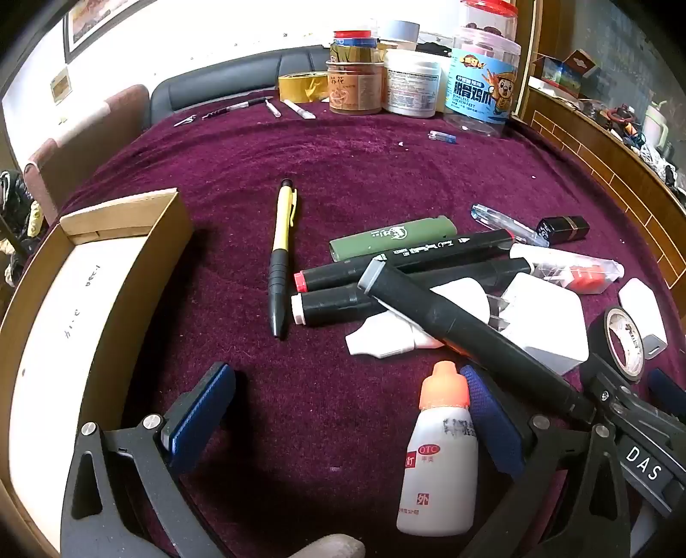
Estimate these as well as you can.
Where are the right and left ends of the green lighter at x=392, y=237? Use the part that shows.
x=455, y=224 and x=330, y=253
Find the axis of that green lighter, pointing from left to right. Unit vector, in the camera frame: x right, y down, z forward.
[0.95, -0.26, 0.16]
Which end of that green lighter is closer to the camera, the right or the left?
The left end
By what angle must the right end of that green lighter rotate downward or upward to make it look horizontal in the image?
Turn it downward by 13°
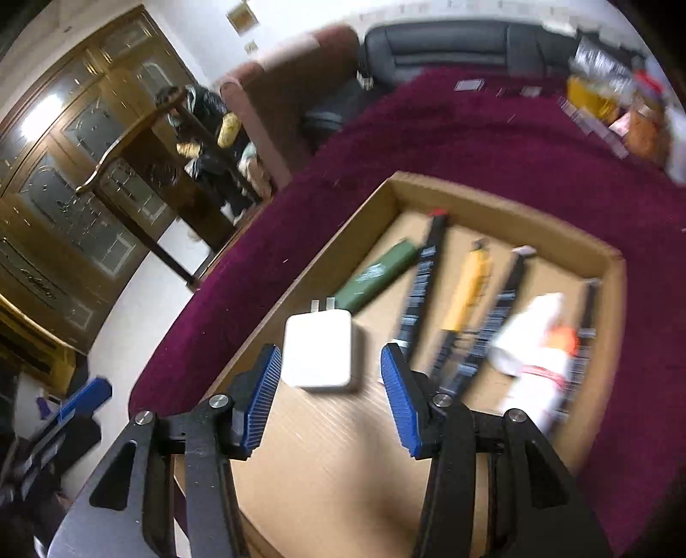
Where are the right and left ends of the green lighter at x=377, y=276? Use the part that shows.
x=416, y=242 and x=337, y=311
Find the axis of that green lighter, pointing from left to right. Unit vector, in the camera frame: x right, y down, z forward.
[0.76, -0.64, 0.09]
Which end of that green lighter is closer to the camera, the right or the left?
The left end
